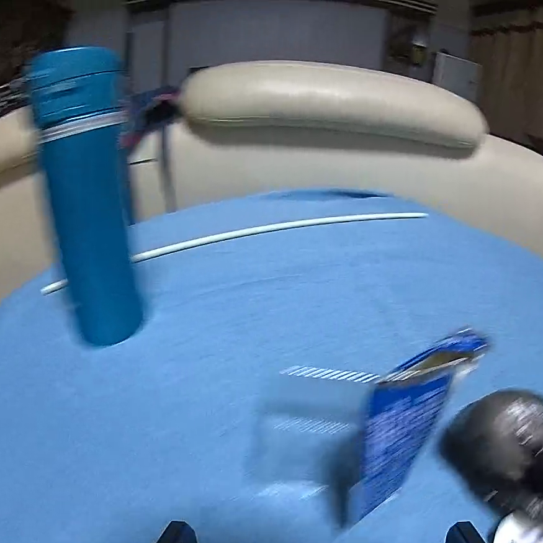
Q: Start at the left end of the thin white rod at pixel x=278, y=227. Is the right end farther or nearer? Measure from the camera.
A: farther
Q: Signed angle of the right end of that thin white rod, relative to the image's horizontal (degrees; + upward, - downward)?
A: 9
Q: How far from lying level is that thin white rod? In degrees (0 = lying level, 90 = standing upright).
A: 0°
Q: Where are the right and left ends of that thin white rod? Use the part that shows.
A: x=427, y=215 and x=133, y=259
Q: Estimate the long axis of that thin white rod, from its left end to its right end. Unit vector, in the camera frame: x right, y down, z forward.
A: x=0.89, y=-0.19, z=0.42
